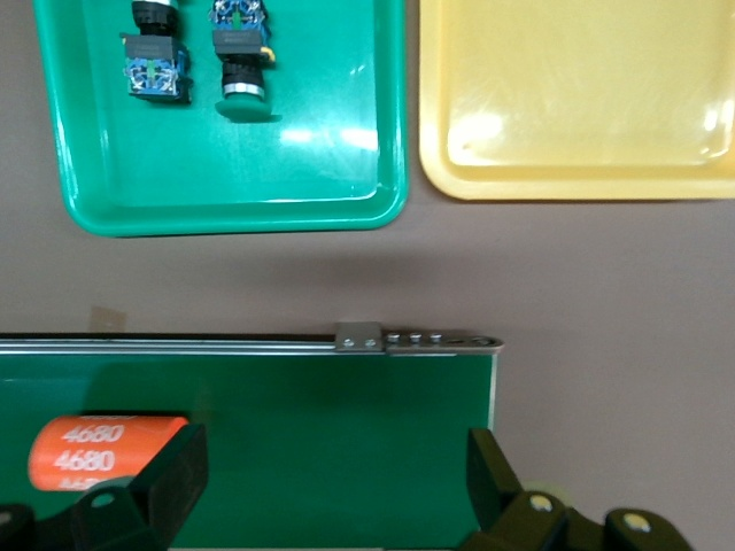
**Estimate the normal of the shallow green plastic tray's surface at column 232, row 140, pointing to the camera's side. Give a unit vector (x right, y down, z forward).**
[-0.01, 0.15, -0.99]

